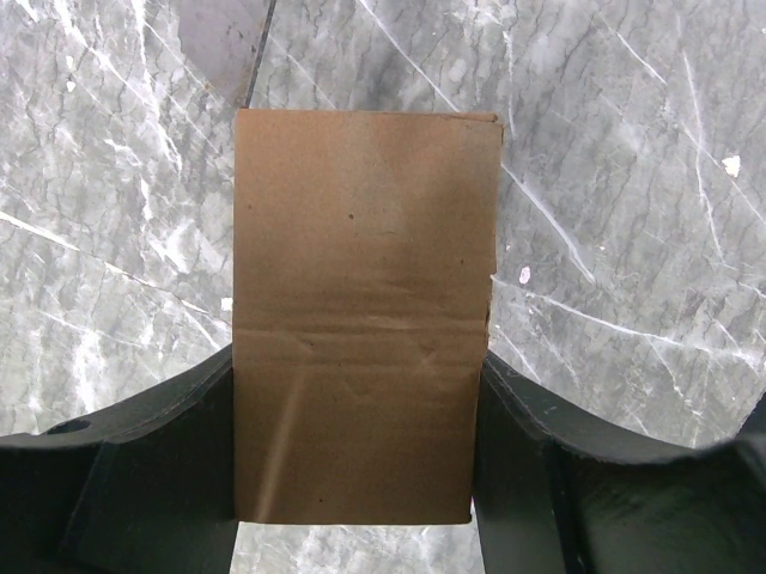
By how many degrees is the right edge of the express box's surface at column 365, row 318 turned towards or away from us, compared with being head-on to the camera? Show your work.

Normal (right, down, forward): x=0.06, y=0.12, z=-0.99
Result: Away from us by 1 degree.

